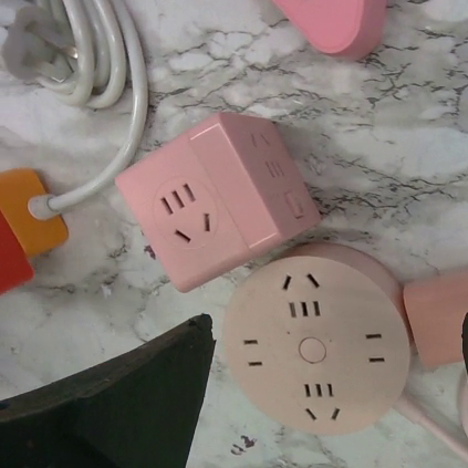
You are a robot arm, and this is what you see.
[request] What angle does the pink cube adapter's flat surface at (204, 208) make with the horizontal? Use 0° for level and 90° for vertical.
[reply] 0 deg
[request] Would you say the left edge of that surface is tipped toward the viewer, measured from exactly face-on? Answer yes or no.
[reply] No
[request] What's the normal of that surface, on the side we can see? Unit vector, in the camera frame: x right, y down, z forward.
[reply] x=-0.45, y=0.19, z=-0.87
